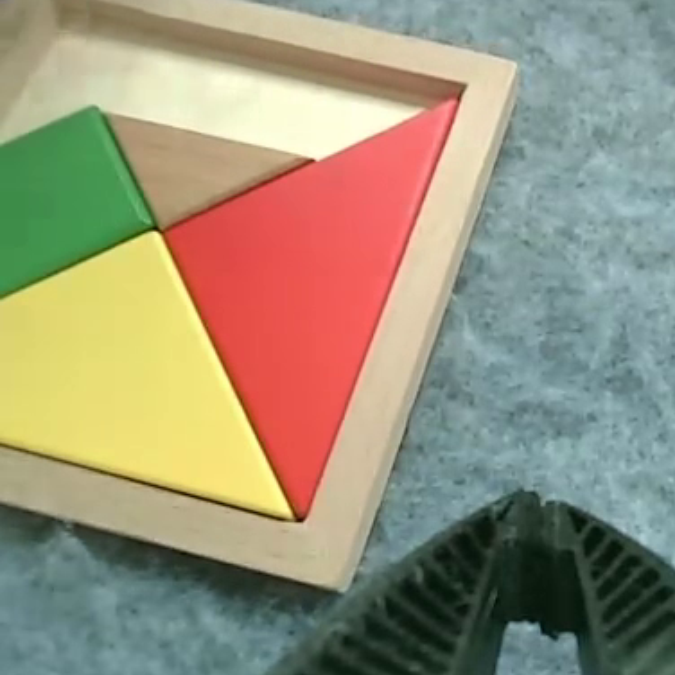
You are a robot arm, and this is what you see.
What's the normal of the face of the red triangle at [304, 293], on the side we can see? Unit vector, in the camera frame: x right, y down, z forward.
x=-0.23, y=-0.38, z=-0.90

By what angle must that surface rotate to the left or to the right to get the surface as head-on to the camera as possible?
turn it 16 degrees to the right

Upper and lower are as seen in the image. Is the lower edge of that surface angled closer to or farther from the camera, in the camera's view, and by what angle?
26 degrees closer to the camera

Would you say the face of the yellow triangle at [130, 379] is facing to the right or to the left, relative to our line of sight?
to the left

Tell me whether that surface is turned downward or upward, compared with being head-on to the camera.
upward

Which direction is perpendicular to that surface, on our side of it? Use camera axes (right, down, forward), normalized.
x=-0.25, y=-0.37, z=-0.90

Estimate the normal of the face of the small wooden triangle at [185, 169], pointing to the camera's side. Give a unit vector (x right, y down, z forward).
x=-0.24, y=-0.39, z=-0.89

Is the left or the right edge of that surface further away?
the left edge

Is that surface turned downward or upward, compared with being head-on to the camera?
upward

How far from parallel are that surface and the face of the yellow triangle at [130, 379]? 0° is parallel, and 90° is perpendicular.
1 degree

